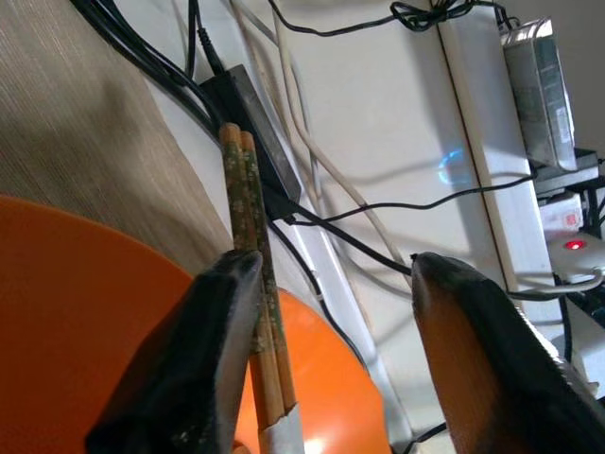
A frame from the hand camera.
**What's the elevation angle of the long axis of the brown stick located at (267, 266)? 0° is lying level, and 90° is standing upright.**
3 degrees

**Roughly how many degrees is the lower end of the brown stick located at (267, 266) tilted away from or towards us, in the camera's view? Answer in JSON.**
{"direction": "towards", "degrees": 18}

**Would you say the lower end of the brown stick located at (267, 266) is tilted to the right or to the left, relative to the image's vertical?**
right

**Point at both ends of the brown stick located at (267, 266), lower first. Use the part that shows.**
(290, 410) and (245, 131)

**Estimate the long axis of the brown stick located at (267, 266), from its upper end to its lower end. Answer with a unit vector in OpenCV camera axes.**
[0.19, 0.91, -0.36]

